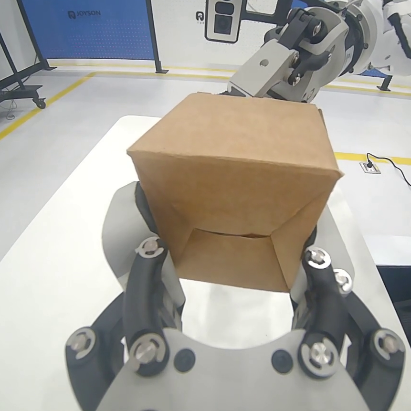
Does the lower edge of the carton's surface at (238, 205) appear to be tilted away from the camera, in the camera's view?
yes
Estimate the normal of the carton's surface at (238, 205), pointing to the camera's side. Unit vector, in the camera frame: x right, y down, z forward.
(-0.20, 0.69, -0.70)
